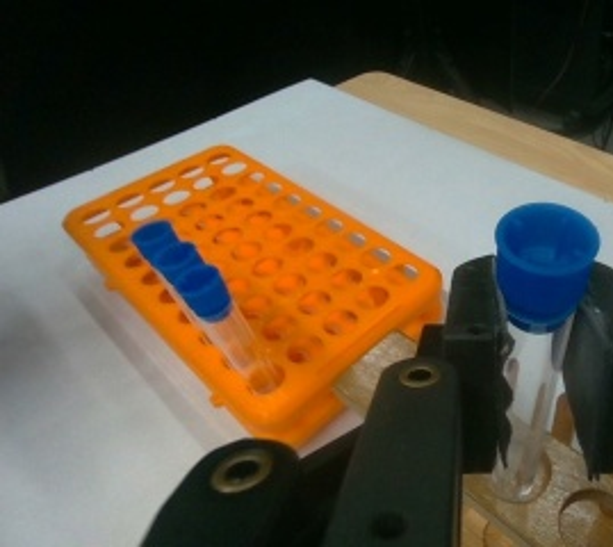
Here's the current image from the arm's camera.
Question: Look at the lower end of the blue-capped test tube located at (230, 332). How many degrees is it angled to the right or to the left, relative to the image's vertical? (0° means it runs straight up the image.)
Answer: right by 35°

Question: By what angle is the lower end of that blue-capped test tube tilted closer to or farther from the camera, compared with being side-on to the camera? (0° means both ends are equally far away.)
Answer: farther by 45°

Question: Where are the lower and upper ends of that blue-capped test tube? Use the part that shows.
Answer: (271, 391) and (187, 270)

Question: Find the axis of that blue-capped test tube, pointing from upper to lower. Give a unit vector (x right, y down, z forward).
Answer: [0.29, 0.68, 0.67]

